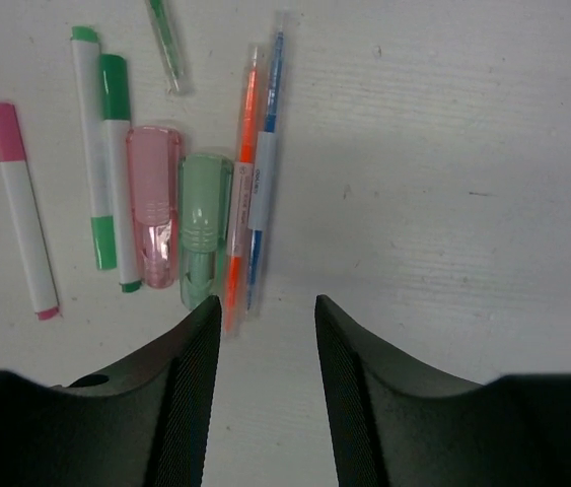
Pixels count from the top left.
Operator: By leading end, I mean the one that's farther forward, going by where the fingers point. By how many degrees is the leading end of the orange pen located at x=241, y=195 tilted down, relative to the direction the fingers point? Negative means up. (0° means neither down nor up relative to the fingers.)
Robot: -54
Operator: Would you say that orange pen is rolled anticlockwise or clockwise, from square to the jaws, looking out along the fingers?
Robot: clockwise
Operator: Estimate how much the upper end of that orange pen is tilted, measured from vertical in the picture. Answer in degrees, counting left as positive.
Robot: -6
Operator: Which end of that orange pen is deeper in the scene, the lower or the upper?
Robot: the lower end
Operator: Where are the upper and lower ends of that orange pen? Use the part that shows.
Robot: x=256, y=46 and x=228, y=334
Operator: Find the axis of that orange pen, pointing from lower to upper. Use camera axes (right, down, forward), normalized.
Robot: [0.12, -0.96, -0.23]
